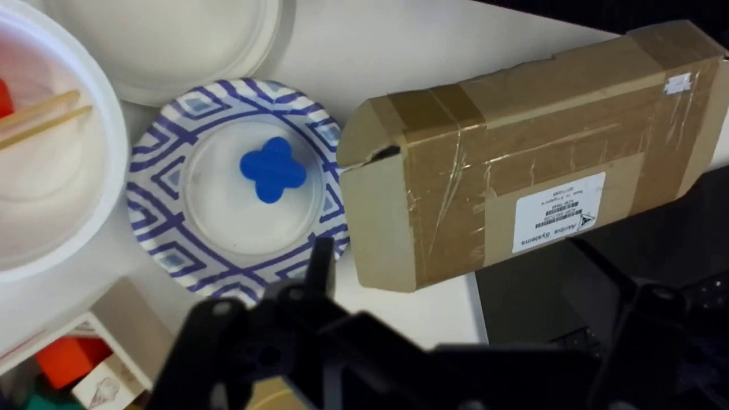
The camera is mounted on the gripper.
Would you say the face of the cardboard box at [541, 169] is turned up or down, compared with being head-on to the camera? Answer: Down.
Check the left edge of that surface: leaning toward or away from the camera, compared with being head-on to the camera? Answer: Toward.
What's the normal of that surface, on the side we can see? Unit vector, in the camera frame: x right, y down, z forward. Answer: x=0.34, y=0.46, z=-0.82
